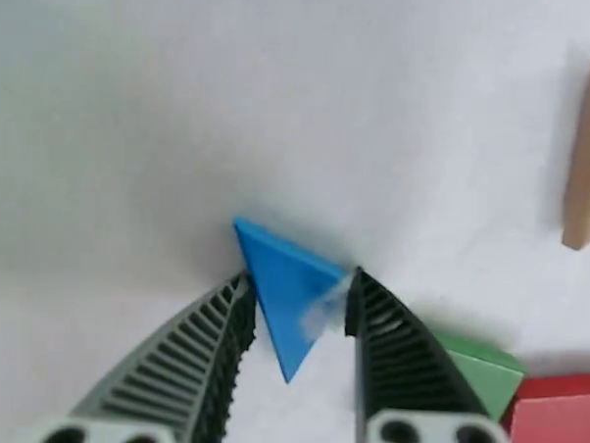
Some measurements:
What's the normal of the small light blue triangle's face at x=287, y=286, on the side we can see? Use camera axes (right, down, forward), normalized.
x=0.22, y=0.29, z=-0.93
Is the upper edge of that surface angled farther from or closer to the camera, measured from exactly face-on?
Closer
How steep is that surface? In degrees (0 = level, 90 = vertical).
11 degrees
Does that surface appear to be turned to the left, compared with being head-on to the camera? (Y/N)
N
